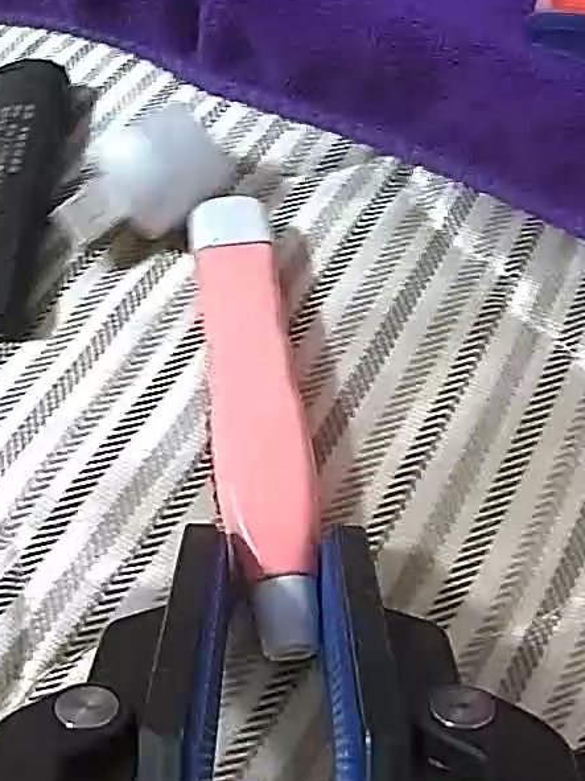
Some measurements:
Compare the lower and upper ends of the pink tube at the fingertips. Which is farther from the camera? Upper.
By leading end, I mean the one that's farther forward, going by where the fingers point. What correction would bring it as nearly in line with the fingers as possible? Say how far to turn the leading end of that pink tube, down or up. Turn it down by 42°.
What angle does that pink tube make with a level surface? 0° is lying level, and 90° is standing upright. 1°.
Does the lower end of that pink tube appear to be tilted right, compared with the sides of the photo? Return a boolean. True
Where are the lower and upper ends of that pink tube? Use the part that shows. column 295, row 659 and column 224, row 197
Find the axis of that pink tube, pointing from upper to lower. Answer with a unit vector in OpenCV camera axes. x=0.15, y=0.86, z=-0.49
